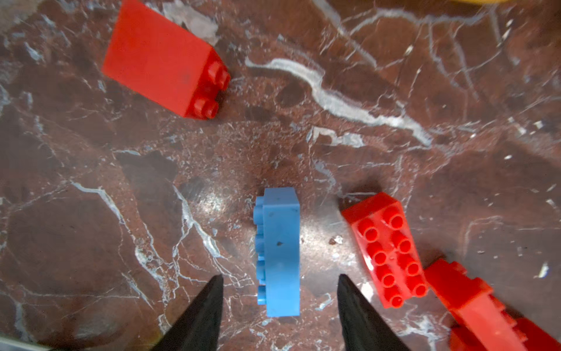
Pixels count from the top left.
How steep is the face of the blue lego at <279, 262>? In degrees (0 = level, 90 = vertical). 0°.
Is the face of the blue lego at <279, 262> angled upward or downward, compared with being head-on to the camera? Downward.
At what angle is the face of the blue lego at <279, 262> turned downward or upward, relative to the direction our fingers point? Upward by 14°.
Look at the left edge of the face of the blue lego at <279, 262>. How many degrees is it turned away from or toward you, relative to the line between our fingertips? Toward me by 2°.
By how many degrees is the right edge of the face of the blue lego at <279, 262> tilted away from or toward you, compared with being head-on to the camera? Away from me by 3°.
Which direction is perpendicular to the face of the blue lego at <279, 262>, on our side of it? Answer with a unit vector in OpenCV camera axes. [0.05, 0.22, -0.97]
